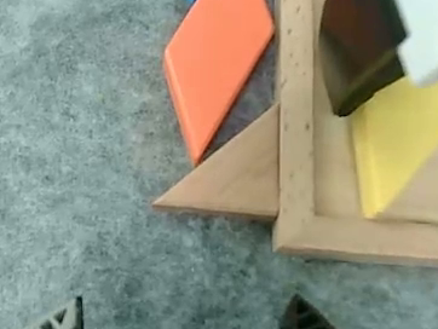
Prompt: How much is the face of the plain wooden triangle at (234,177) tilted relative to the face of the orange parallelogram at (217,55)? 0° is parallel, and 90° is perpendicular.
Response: 3°

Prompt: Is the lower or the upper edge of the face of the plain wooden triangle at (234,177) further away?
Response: the upper edge

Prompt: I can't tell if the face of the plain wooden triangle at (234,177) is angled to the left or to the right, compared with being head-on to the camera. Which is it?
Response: to the right

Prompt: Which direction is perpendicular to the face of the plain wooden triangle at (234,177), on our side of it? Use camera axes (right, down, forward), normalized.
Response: [0.16, -0.32, -0.93]

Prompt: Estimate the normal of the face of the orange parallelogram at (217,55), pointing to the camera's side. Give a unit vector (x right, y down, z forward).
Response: [0.13, -0.29, -0.95]

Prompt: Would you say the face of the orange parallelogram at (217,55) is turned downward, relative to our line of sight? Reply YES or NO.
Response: NO

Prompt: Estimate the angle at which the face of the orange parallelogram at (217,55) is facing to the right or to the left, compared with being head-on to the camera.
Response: to the right by 8°

